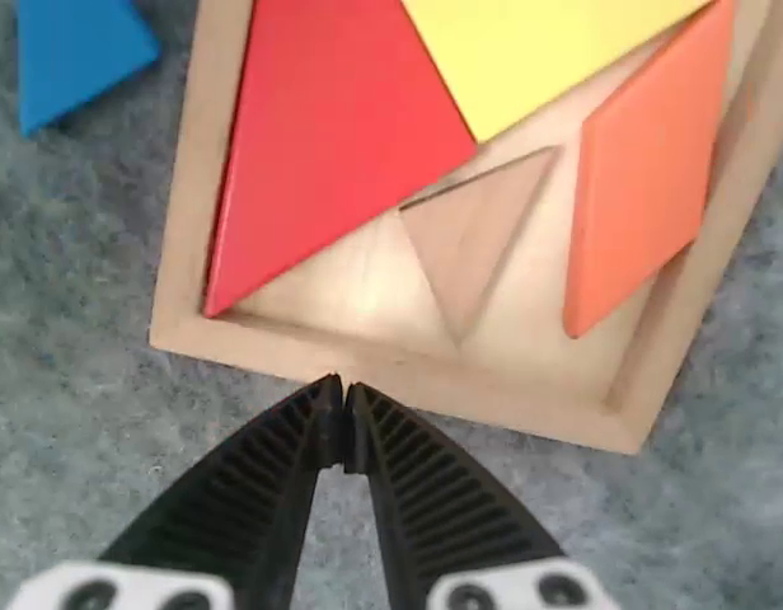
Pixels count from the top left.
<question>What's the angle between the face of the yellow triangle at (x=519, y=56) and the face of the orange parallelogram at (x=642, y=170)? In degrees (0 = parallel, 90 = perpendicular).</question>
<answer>2 deg</answer>
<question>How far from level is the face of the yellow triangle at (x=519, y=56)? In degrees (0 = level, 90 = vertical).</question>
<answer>2 deg</answer>
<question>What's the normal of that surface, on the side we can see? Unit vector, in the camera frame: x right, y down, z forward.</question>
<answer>x=0.05, y=0.30, z=-0.95</answer>
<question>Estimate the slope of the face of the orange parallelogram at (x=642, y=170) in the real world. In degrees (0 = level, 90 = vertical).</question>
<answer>3 deg</answer>
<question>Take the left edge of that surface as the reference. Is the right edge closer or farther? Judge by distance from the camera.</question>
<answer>farther</answer>
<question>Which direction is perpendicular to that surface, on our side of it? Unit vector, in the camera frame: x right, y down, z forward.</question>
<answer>x=0.08, y=0.29, z=-0.96</answer>
